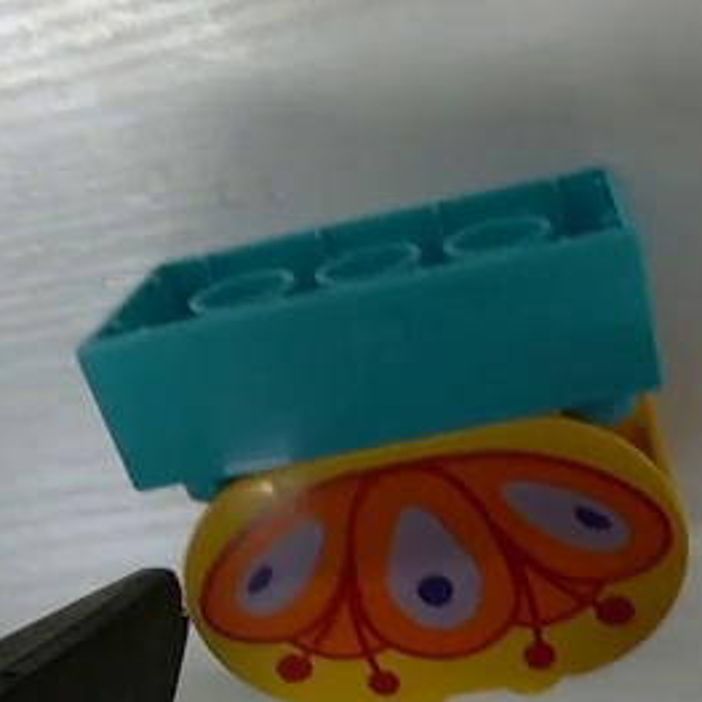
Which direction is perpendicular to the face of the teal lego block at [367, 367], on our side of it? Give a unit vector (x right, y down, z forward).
(-0.13, 0.35, -0.93)

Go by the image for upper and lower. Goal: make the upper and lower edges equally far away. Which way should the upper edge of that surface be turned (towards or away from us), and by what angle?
turn it away from us by 21 deg

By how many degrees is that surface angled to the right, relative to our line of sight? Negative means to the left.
-7

